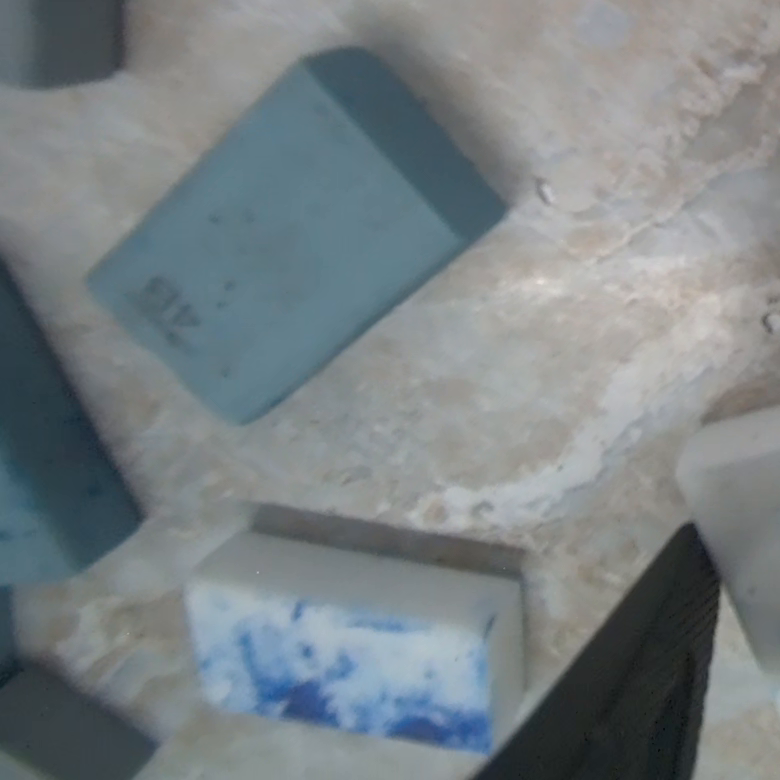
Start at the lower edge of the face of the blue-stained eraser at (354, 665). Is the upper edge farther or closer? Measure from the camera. Closer.
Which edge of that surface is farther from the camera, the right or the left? The left edge.
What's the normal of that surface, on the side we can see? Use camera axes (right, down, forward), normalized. x=-0.59, y=0.49, z=-0.64
